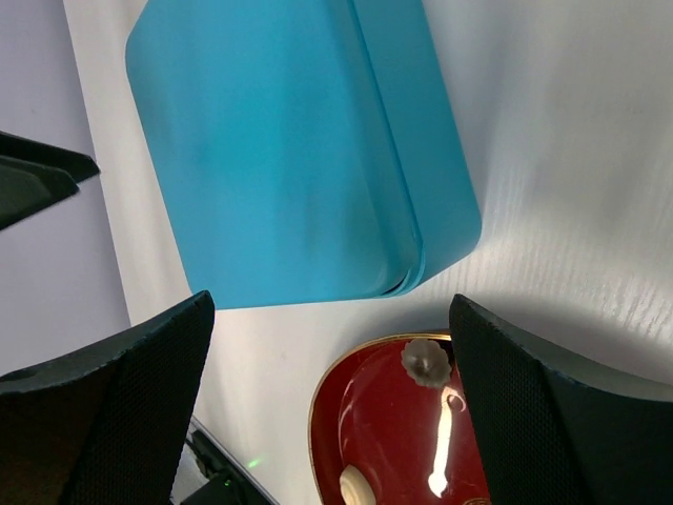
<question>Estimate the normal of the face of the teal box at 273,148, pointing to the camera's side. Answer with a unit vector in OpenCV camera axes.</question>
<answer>x=-0.66, y=0.27, z=-0.70</answer>
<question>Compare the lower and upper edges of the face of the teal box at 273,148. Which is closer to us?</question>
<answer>upper</answer>
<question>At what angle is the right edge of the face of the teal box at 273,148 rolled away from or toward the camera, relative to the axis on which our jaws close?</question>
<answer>toward by 41 deg</answer>
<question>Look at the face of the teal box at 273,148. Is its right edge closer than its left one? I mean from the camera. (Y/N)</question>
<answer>Y</answer>
